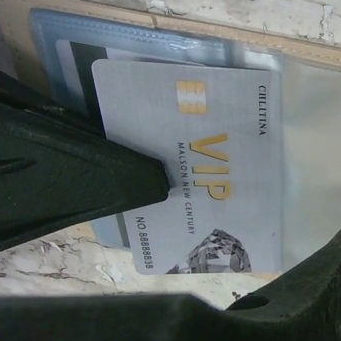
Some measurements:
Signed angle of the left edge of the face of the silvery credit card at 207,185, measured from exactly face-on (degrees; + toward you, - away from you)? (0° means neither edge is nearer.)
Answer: -17
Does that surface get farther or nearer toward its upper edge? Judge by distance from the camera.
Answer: Nearer.
